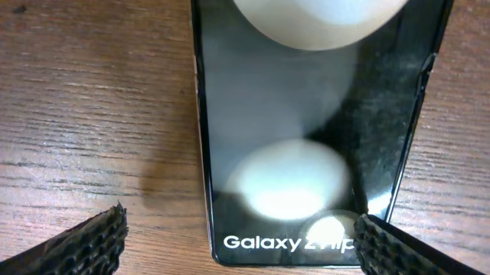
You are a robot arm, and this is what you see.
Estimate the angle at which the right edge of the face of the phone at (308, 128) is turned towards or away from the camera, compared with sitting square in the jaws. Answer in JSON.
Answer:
{"direction": "towards", "degrees": 2}
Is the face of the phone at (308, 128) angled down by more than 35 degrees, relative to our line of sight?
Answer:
no
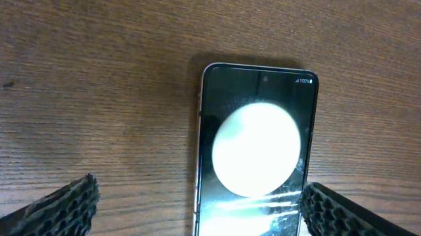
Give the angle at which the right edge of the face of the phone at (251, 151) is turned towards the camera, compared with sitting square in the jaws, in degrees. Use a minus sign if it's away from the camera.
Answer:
-13
